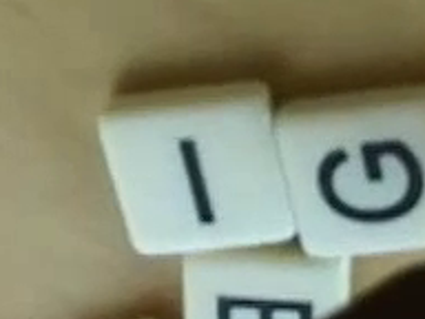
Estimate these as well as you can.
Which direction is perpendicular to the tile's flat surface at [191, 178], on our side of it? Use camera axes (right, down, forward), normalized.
(-0.13, 0.52, -0.84)
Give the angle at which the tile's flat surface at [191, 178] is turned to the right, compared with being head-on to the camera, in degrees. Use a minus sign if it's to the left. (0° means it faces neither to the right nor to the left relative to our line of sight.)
-10
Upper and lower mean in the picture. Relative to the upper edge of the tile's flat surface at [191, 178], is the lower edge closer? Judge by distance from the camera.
no
